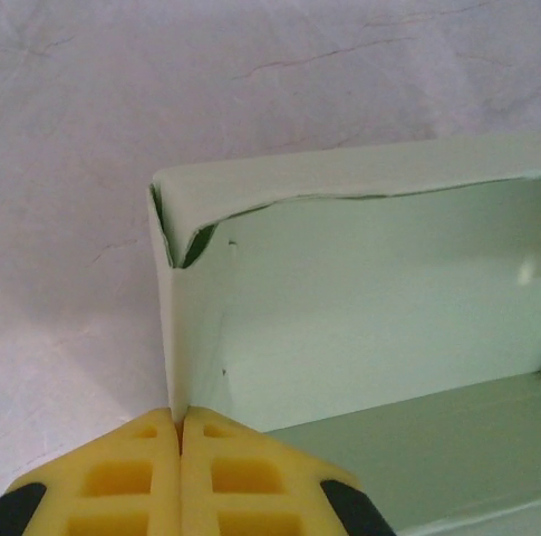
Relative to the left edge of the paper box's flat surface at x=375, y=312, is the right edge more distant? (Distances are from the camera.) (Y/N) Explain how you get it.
Normal (right, down, forward): x=0.41, y=0.21, z=-0.89
Result: Y
